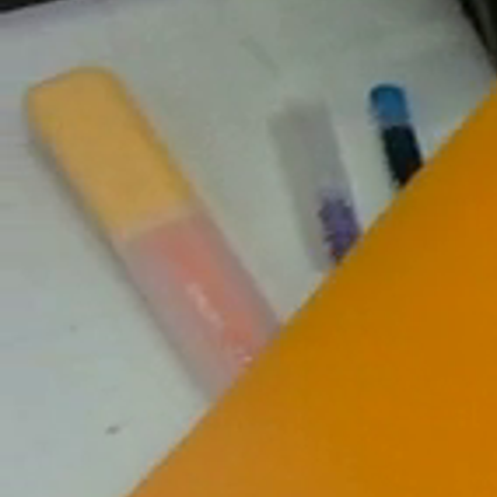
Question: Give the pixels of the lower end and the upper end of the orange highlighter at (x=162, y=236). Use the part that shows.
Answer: (x=257, y=378) and (x=53, y=76)

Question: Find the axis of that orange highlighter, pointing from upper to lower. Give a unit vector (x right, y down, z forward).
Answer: x=0.44, y=0.80, z=-0.41

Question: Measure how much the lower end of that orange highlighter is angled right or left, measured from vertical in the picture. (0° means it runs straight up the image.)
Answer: Right by 34 deg

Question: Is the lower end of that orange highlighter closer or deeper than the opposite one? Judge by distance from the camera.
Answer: Closer

